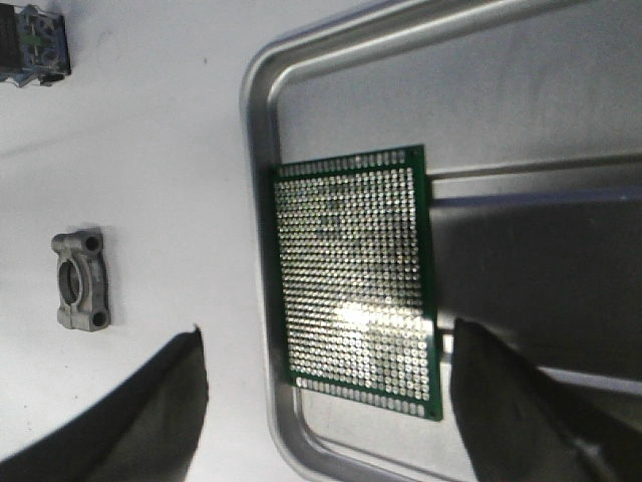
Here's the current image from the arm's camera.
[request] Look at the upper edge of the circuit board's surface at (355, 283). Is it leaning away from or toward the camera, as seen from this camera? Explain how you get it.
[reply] Normal (right, down, forward): x=-0.63, y=0.12, z=-0.77
Result: Toward the camera
